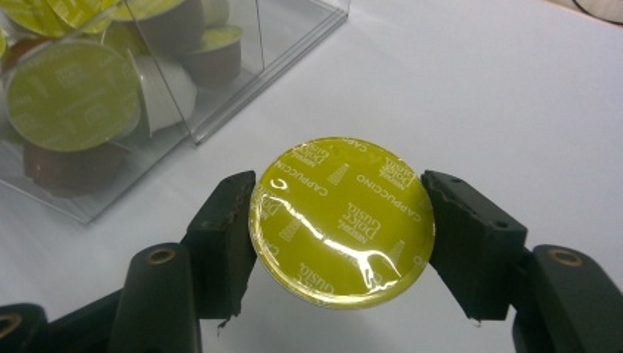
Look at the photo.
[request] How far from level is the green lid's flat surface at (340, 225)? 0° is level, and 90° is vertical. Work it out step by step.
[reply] Normal (right, down, forward): (0.04, -0.45, -0.89)
Up: (0.03, -0.49, -0.87)
Result: 3°
